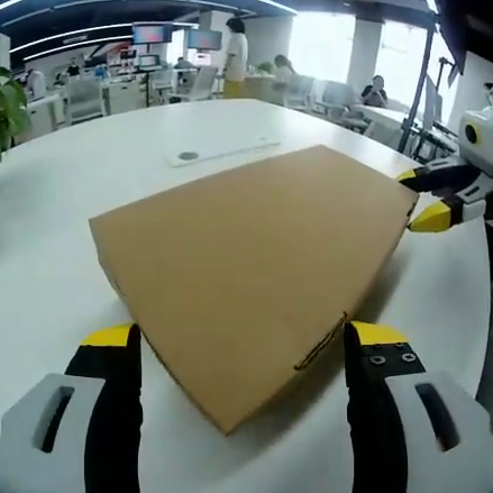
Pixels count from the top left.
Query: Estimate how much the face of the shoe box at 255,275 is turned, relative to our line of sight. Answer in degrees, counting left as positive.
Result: -10
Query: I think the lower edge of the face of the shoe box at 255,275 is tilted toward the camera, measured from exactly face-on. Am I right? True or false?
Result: True.
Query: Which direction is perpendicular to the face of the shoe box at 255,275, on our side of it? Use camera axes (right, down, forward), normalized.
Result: [0.11, -0.71, -0.69]
